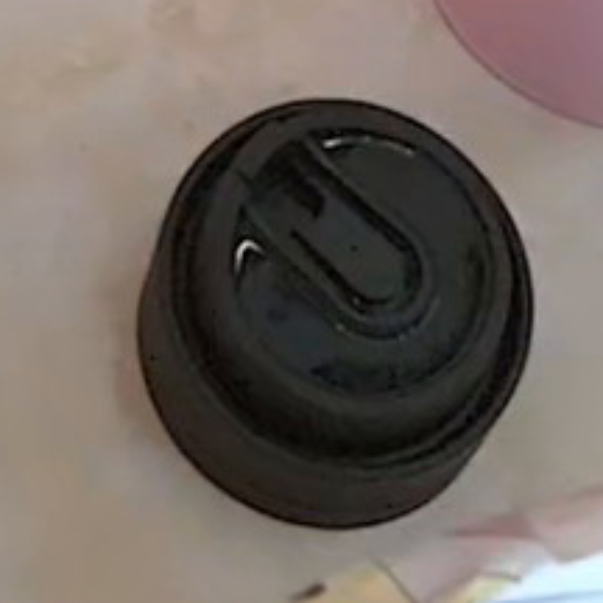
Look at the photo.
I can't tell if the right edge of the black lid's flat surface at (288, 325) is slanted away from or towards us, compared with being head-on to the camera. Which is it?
Away.
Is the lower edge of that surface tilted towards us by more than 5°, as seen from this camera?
Yes.
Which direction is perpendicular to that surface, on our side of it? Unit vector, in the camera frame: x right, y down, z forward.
(0.25, -0.38, -0.89)
